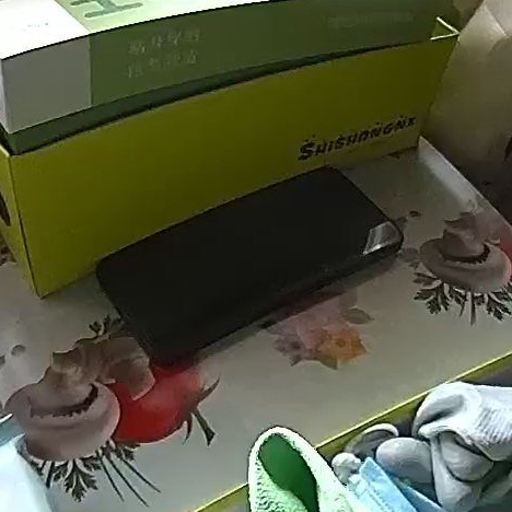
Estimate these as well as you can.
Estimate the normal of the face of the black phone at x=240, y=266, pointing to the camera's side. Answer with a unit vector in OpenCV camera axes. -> x=0.08, y=-0.65, z=-0.75
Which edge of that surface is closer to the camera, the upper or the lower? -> the lower edge
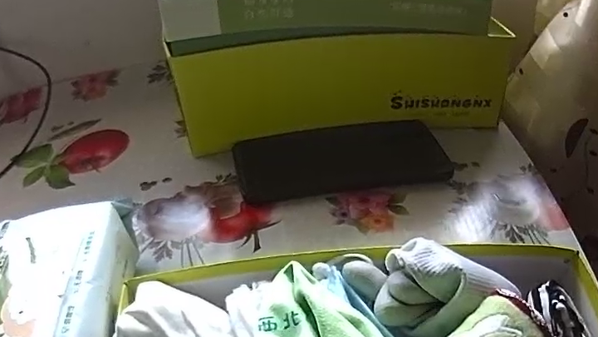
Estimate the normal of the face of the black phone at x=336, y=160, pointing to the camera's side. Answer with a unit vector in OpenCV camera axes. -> x=-0.05, y=-0.78, z=-0.63
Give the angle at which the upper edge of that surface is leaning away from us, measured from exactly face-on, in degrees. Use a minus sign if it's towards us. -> 52
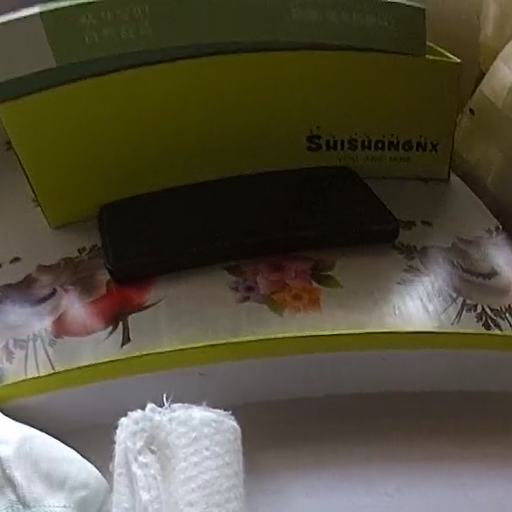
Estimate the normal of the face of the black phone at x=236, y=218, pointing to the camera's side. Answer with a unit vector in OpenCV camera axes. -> x=-0.04, y=-0.77, z=-0.64
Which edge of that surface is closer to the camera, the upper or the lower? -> the lower edge
